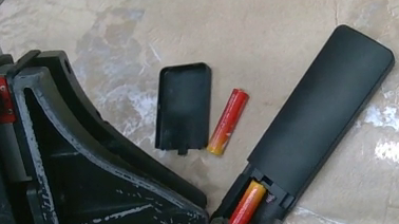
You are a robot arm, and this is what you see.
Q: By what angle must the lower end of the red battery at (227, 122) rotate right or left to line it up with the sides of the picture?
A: Turn it 25° right
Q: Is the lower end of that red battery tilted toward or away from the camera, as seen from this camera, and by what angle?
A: 1° away
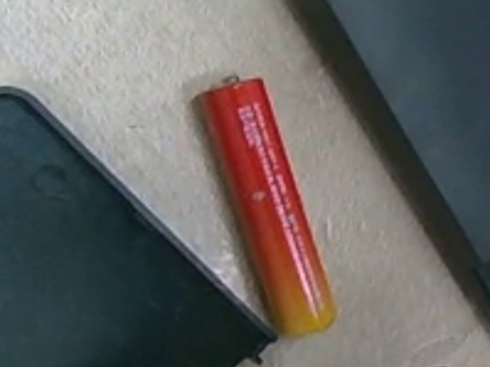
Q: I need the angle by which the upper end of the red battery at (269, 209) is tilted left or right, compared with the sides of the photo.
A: 18° left
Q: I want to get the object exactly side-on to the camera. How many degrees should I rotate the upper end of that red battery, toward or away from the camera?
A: Turn it 6° away from the camera
